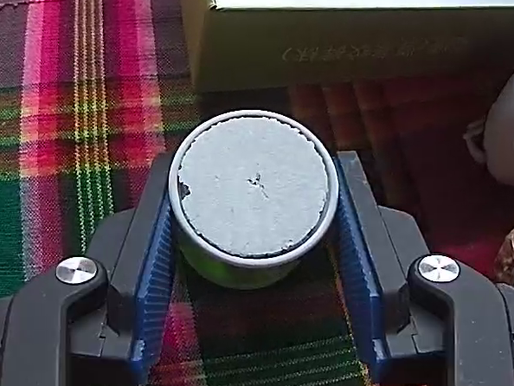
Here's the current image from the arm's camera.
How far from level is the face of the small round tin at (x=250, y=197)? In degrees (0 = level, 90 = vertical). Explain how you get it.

Normal (right, down, forward): x=0.08, y=-0.35, z=-0.93
Up: x=0.19, y=-0.34, z=-0.92
Result: 6 degrees

